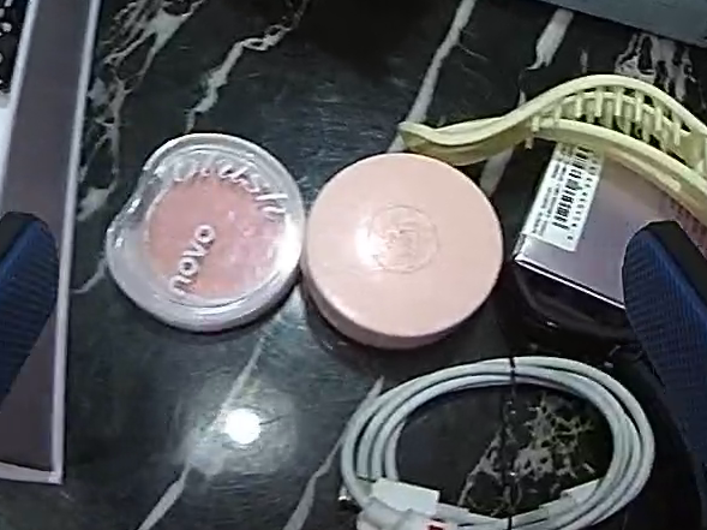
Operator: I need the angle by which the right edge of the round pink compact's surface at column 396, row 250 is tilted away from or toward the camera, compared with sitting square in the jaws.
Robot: away by 2 degrees
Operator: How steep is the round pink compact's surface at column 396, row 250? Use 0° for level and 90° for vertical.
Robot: 1 degree
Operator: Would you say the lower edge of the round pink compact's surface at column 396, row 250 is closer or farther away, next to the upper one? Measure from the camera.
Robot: closer
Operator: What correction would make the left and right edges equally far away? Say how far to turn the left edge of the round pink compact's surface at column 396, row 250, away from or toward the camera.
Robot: turn it away from the camera by 8 degrees
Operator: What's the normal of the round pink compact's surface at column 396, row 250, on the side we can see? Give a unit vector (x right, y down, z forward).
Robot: [0.08, -0.33, -0.94]
